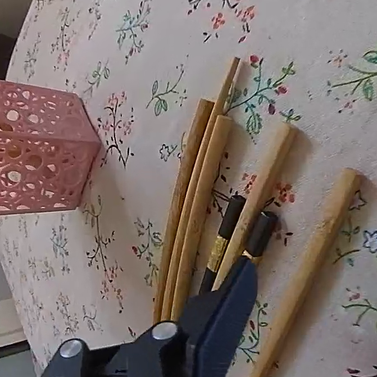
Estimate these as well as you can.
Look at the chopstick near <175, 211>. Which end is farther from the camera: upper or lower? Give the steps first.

Ends: upper <206, 100>; lower <156, 324>
Axis, lower to upper (right, down, forward): x=0.25, y=-0.93, z=-0.27
Result: Lower

